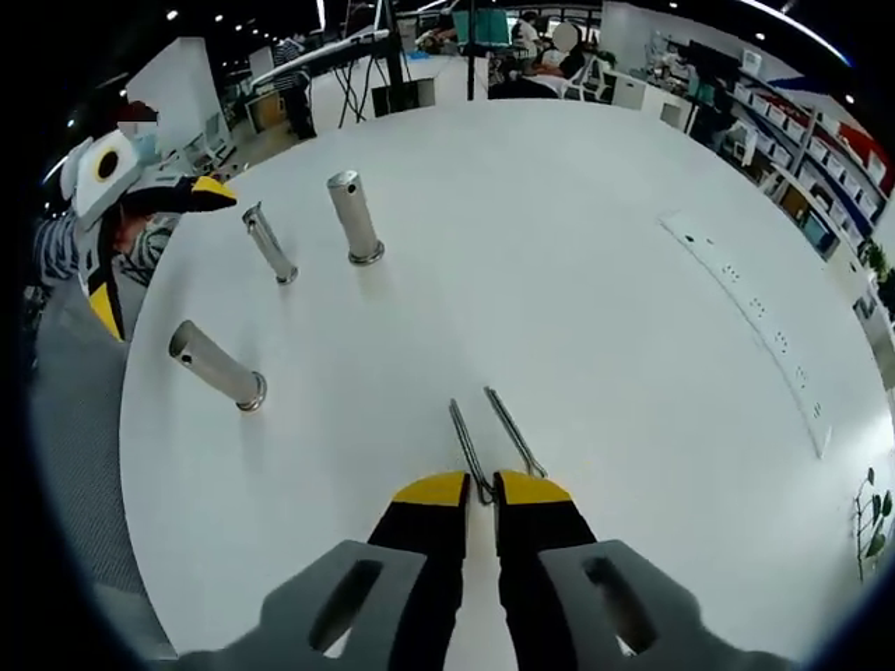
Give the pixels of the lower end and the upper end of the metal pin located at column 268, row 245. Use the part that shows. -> column 290, row 281 and column 248, row 209
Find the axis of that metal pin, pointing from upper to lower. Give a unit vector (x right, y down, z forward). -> (0.04, 0.50, 0.87)
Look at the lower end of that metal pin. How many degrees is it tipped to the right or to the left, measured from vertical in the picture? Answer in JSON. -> {"direction": "right", "degrees": 30}
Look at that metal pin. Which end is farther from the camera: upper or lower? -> Lower
